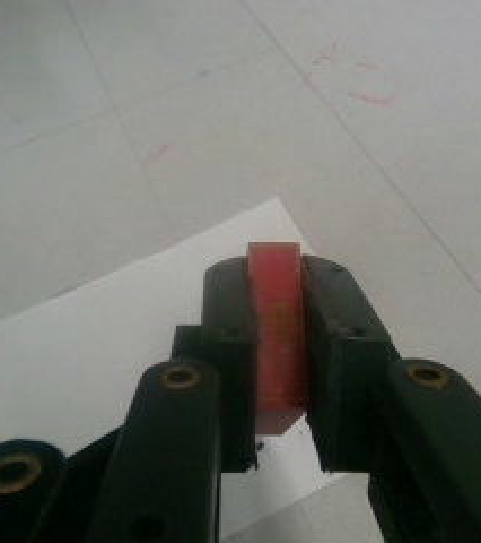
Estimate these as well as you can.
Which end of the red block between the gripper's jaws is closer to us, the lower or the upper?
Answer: lower
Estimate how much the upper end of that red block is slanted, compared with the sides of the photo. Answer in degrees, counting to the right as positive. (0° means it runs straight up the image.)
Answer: -3
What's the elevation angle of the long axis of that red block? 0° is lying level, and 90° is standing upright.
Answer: 2°
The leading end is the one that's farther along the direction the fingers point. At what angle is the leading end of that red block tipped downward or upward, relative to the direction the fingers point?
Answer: up by 40°
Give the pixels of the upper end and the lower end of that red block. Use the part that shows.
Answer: column 274, row 242 and column 285, row 433
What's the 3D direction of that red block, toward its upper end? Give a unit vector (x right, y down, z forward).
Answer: (-0.01, -0.85, 0.53)
